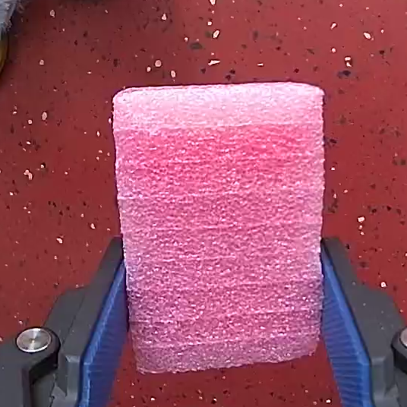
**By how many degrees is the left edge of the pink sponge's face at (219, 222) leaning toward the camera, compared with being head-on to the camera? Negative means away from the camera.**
5

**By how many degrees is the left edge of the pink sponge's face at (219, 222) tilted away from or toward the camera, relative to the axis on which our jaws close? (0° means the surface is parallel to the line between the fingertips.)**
5 deg toward

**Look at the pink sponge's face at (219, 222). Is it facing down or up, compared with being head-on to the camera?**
down

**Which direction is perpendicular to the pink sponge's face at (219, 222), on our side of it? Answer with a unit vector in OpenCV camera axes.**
x=0.05, y=0.19, z=-0.98

